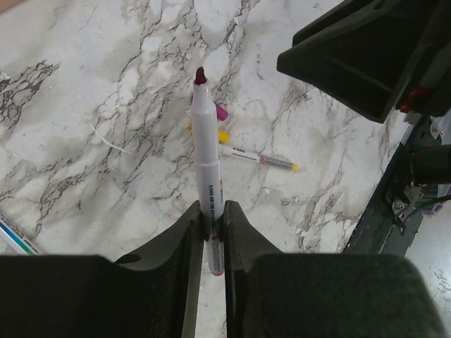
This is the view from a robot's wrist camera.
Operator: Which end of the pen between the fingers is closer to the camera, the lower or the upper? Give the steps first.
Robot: Ends: lower (218, 275); upper (199, 67)
Axis, upper to lower (right, down, forward): [0.03, 0.74, 0.67]
Result: upper
